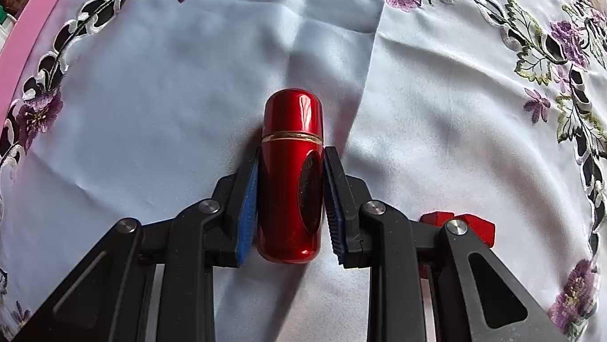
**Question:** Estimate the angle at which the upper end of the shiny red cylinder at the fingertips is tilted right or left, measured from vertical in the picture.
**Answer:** Right by 2 degrees

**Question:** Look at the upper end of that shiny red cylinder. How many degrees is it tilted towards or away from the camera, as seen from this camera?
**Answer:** Away by 5 degrees

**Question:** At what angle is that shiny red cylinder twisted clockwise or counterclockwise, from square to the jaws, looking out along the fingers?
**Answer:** Clockwise by 3 degrees

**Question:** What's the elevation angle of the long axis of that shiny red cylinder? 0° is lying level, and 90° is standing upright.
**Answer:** 6 degrees

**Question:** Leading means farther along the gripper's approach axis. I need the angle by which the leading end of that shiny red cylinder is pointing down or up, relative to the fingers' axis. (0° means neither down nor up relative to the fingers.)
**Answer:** Up by 51 degrees

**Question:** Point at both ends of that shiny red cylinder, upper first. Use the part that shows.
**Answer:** (x=294, y=89) and (x=287, y=263)

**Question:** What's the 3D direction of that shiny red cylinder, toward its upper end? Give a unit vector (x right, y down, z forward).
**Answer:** x=0.03, y=-0.99, z=0.10

